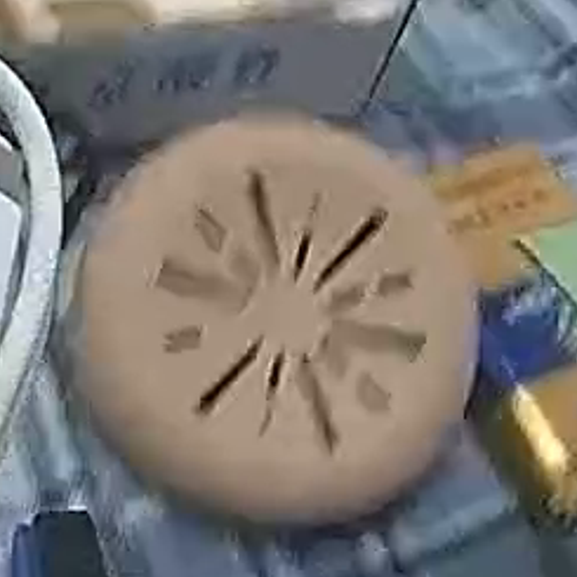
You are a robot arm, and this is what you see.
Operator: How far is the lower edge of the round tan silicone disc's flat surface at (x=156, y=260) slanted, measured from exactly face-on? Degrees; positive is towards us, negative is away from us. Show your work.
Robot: Normal (right, down, forward): [0.25, -0.27, -0.93]
Result: 17
